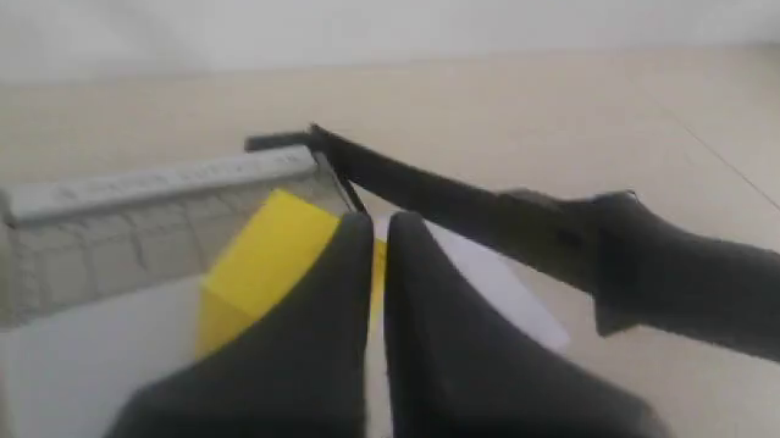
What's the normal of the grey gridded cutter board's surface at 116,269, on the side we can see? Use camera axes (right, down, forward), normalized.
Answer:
[0.21, -0.63, -0.75]
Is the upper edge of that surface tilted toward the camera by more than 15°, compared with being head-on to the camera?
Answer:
no
